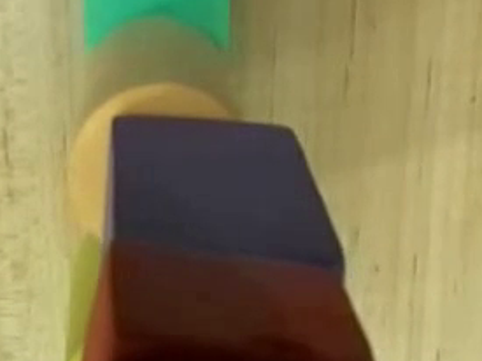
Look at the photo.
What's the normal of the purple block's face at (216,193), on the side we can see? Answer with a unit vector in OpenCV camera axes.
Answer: (0.13, -0.94, -0.31)
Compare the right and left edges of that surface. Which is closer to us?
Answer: Left.
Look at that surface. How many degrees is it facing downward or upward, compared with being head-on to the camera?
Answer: 71° up.
